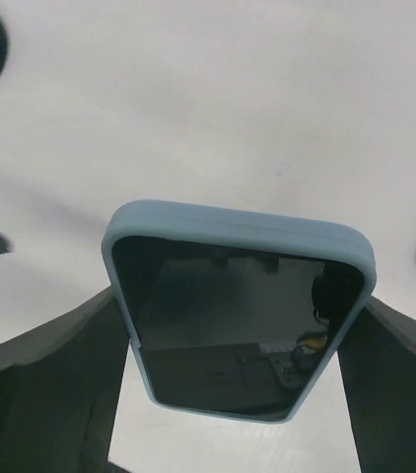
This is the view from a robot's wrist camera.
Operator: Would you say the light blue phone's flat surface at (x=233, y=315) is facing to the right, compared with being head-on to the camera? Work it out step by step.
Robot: Normal (right, down, forward): [-0.15, 0.69, -0.70]
Result: Nope.
